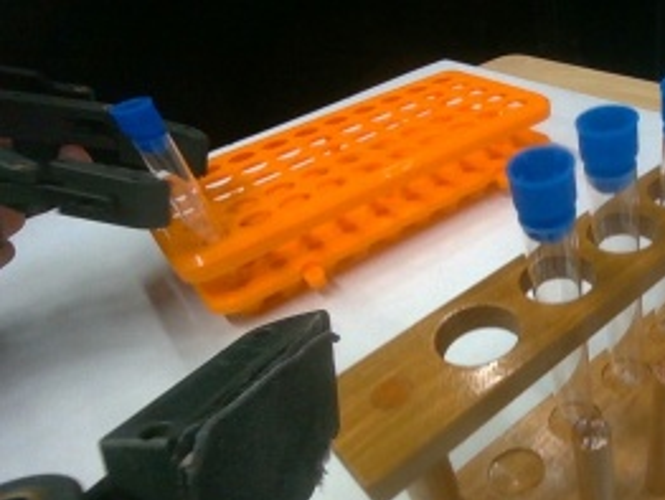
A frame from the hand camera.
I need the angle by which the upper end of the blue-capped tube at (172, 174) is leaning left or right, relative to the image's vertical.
left by 31°

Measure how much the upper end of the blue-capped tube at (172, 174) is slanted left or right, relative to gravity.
0°

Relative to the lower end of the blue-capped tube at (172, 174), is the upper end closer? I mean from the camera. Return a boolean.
true

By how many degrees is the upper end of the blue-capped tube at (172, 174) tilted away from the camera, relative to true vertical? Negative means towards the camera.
-9

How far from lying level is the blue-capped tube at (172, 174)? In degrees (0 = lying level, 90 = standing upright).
81°

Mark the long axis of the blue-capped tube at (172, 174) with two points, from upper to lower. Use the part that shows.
(128, 99) and (212, 240)

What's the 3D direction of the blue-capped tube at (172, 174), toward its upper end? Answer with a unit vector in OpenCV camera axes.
[-0.26, -0.73, -0.63]

